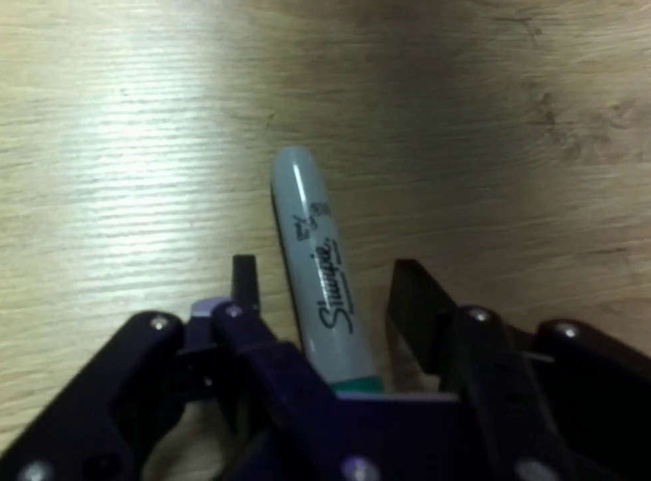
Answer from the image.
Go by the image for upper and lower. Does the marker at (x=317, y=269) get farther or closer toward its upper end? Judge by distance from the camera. farther
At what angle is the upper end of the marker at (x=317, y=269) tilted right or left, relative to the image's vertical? left by 13 deg
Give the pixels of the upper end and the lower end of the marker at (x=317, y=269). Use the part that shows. (x=287, y=146) and (x=347, y=397)
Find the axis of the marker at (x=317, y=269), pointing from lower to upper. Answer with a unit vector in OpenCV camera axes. [-0.23, -0.94, 0.27]
